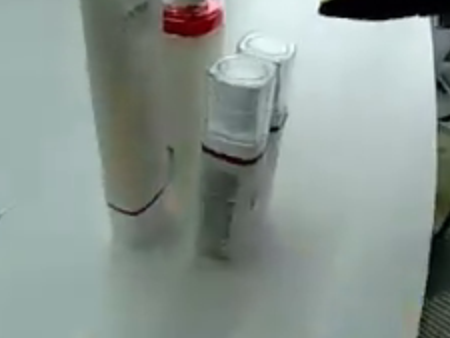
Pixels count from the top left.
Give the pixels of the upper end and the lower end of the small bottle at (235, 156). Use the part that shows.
(246, 55) and (222, 258)
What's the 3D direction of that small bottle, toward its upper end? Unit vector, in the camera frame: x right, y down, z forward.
(0.08, -0.77, -0.63)
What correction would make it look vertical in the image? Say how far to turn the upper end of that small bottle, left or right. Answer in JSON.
{"turn": "left", "degrees": 7}
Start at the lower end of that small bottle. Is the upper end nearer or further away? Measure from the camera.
Nearer
